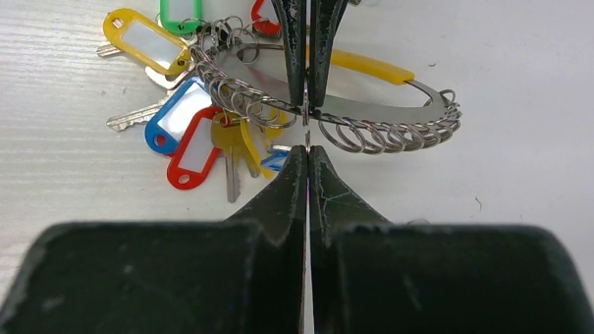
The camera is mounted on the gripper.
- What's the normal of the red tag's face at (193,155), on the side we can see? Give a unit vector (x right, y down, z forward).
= (0.46, 0.27, -0.85)
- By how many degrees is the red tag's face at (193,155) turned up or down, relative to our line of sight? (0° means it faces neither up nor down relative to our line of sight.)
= Down by 15°.
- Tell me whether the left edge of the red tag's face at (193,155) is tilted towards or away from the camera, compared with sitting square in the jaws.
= Towards the camera.
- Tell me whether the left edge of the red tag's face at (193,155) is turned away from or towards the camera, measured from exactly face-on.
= Towards the camera.
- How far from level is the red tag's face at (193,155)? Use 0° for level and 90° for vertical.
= 20°.
